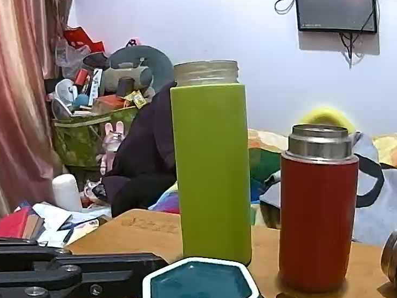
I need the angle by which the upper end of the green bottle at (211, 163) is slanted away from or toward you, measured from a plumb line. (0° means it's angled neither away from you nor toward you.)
away by 1 degree
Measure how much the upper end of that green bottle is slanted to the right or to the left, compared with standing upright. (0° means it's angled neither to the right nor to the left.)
0 degrees
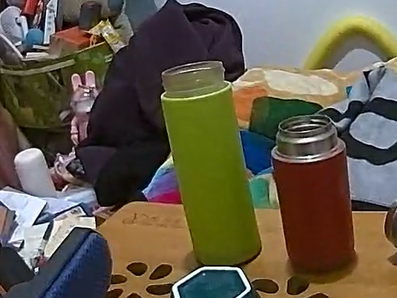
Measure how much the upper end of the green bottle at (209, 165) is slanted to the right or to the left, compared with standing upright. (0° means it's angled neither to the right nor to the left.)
0 degrees
